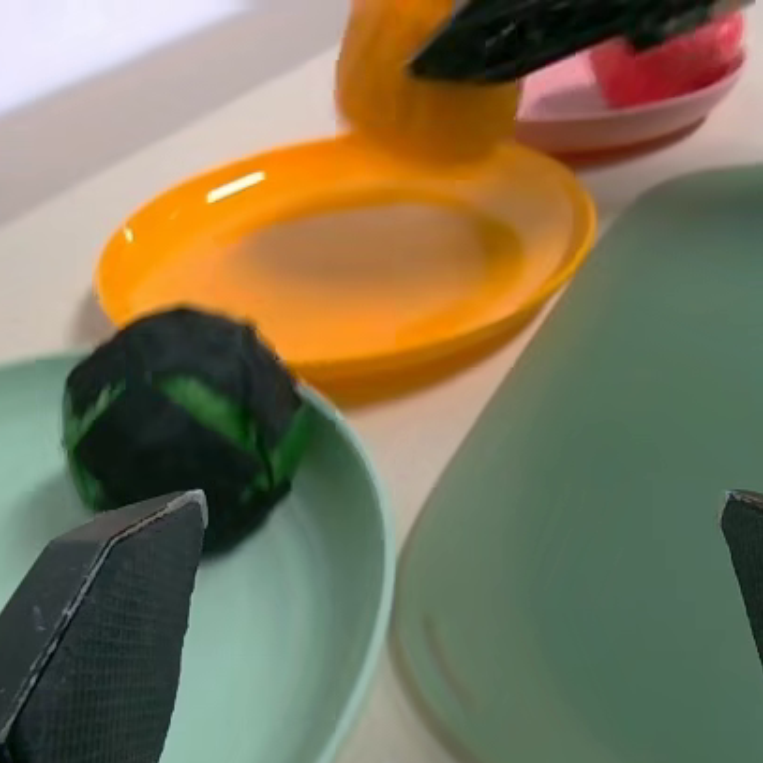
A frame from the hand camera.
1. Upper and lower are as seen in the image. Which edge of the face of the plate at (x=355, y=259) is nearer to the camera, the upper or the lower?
the lower edge
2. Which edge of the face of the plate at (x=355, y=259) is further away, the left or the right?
the left edge
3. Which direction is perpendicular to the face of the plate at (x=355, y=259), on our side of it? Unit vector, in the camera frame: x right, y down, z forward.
[-0.13, -0.79, -0.60]
